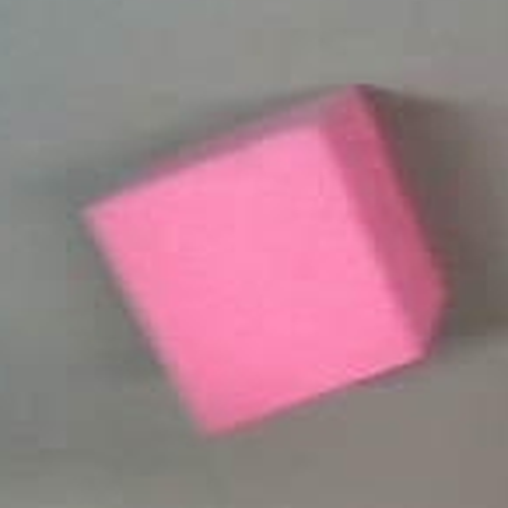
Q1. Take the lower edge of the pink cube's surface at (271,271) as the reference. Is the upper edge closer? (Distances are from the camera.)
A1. Yep.

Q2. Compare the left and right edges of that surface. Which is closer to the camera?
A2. Right.

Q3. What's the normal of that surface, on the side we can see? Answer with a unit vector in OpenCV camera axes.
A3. x=-0.24, y=0.25, z=-0.94

